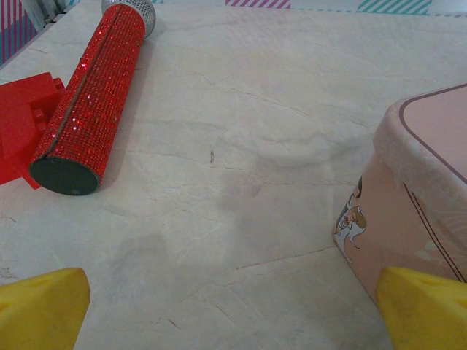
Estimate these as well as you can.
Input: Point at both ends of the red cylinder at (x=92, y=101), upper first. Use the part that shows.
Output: (x=127, y=5) and (x=60, y=193)
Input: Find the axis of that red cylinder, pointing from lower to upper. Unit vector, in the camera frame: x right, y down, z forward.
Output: x=-0.05, y=-0.81, z=0.59
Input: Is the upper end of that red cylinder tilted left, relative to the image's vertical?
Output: No
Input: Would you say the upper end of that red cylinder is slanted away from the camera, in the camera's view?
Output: Yes
